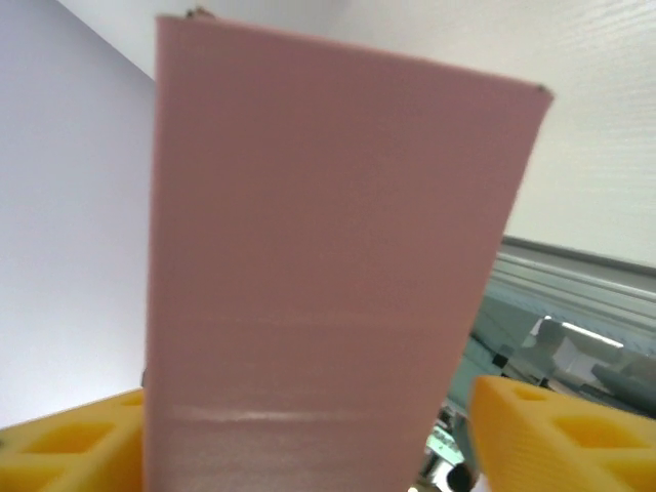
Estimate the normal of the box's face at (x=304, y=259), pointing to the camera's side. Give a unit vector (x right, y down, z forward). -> [0.18, 0.38, -0.90]
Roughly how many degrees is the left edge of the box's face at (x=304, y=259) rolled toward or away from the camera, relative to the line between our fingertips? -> 11 degrees toward.
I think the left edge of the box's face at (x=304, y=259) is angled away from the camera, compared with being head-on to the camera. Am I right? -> No.
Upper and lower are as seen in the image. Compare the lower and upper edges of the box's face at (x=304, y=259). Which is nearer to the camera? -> Upper.
